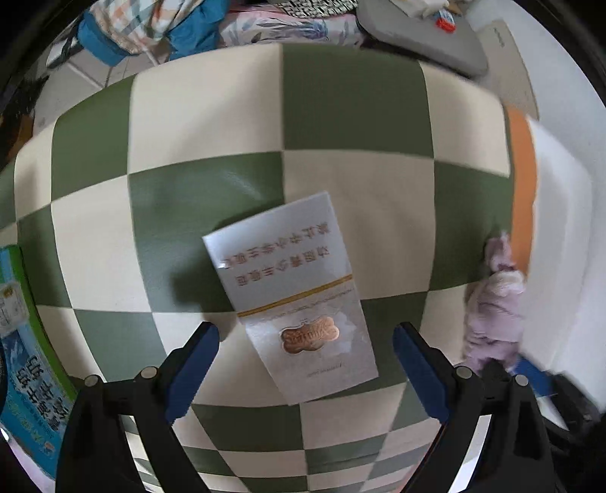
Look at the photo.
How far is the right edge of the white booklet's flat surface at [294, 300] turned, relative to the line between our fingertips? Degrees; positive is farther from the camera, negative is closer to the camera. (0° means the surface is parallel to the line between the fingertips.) 7
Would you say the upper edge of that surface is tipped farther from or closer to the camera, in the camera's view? closer
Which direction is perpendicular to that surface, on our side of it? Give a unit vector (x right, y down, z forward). x=0.12, y=0.22, z=-0.97
